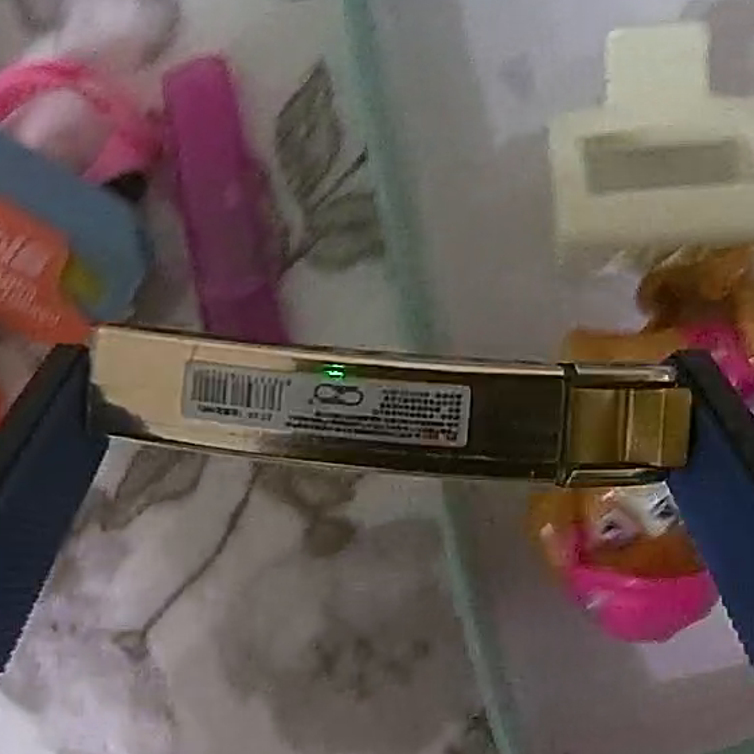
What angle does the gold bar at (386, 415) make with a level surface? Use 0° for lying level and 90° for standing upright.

5 deg

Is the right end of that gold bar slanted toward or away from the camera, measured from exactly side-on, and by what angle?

6 deg toward

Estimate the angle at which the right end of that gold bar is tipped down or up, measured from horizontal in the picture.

6 deg down

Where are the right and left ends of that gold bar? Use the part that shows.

(691, 433) and (84, 371)

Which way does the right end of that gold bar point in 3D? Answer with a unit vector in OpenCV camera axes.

x=0.99, y=0.10, z=-0.11

